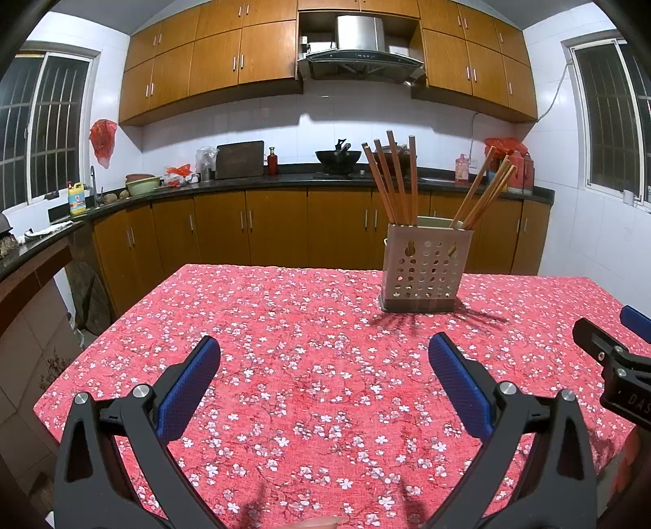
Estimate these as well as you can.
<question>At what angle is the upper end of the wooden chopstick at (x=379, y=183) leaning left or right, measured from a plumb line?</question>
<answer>21° left</answer>
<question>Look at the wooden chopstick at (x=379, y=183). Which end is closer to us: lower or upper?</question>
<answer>Upper</answer>
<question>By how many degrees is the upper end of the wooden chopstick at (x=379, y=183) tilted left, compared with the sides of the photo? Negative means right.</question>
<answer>19</answer>
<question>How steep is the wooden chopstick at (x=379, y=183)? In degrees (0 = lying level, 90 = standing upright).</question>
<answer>61°</answer>
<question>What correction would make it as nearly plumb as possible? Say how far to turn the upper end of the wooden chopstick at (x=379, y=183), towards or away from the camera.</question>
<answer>Turn it 21° away from the camera</answer>
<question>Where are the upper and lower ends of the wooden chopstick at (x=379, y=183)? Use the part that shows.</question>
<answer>(x=364, y=143) and (x=393, y=223)</answer>
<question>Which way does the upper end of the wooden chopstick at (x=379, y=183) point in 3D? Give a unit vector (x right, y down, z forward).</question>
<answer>x=-0.40, y=-0.72, z=-0.57</answer>
